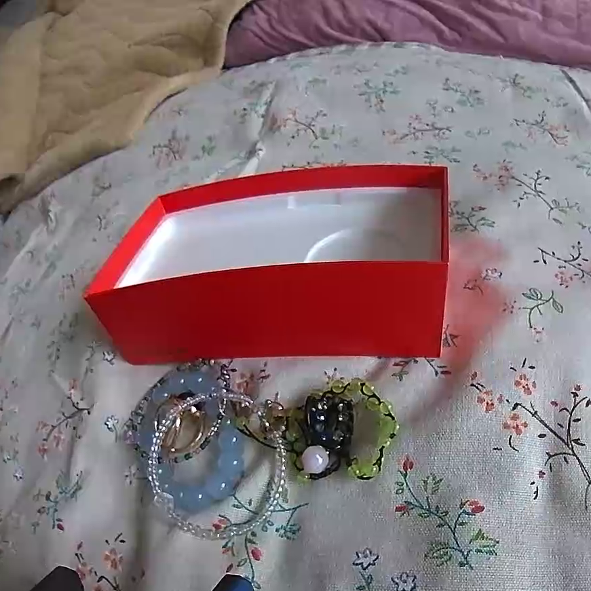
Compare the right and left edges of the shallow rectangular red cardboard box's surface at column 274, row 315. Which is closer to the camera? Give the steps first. Normal (right, down, forward): [-0.21, 0.67, -0.71]
Result: Right.
